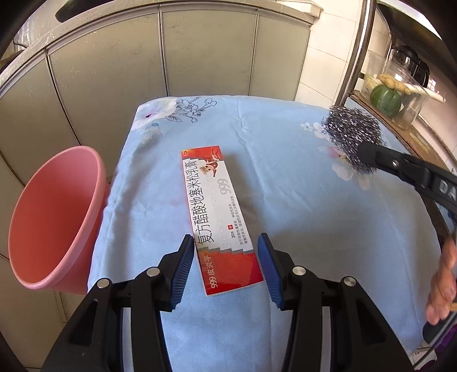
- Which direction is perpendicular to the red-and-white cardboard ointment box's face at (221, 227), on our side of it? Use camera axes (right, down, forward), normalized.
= (0.05, -0.61, -0.79)
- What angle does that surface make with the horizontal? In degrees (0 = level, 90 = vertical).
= 1°
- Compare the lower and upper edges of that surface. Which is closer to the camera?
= Lower
